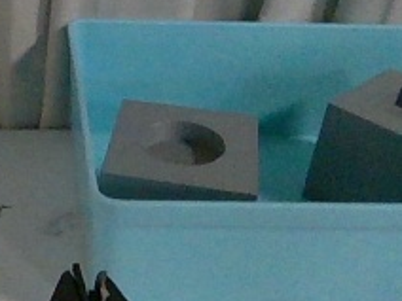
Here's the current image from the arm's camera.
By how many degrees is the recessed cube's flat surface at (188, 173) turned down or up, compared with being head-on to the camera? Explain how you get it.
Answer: Normal (right, down, forward): (0.13, -0.83, -0.54)
Result: Up by 55 degrees.
